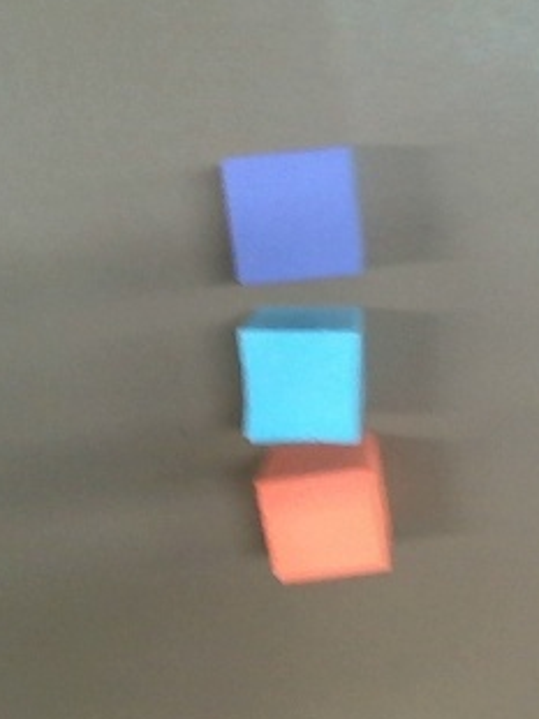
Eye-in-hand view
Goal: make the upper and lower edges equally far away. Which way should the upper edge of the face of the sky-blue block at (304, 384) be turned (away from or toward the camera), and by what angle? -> Turn it 17 degrees away from the camera
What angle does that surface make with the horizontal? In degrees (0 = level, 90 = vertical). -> 3 degrees
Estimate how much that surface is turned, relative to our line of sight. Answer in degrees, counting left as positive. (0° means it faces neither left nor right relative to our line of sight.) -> 9
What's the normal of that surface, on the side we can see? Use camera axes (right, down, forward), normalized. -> x=-0.19, y=0.27, z=-0.94
